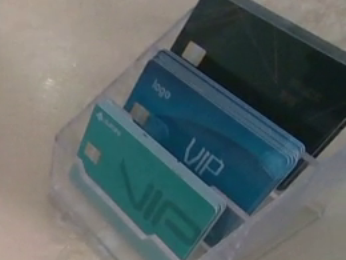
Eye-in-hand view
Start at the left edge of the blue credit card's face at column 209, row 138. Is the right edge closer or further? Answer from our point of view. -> closer
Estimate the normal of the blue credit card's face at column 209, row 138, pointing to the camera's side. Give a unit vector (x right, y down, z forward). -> (-0.58, 0.04, -0.82)
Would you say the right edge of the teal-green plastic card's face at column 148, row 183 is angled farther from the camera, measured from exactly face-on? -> no
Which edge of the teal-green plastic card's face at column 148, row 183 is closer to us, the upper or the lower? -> upper
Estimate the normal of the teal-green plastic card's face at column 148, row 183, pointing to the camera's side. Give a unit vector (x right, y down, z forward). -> (-0.63, 0.16, -0.76)
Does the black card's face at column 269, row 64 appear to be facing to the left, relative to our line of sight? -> yes
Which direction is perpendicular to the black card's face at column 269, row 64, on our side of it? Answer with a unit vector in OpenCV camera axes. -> (-0.55, 0.00, -0.83)
